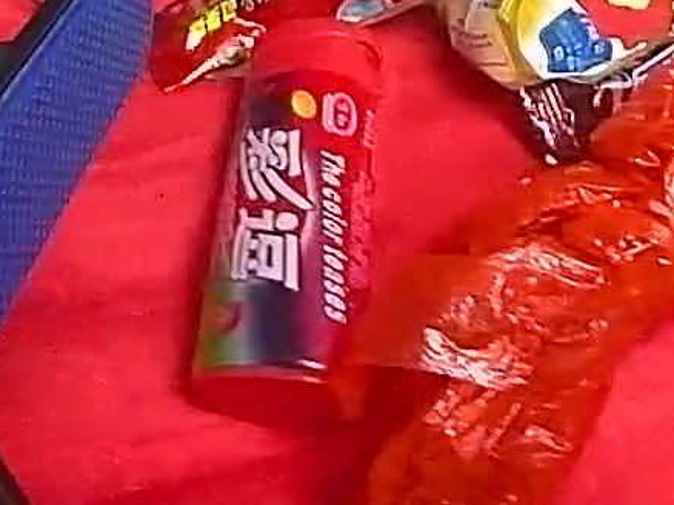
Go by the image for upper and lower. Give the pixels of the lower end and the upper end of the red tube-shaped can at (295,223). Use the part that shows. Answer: (267,425) and (328,19)
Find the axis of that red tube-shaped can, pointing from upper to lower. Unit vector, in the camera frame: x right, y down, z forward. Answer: (-0.11, 0.86, -0.50)
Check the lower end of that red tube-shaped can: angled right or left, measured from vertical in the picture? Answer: Left
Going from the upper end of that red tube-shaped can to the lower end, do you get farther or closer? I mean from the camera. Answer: Closer
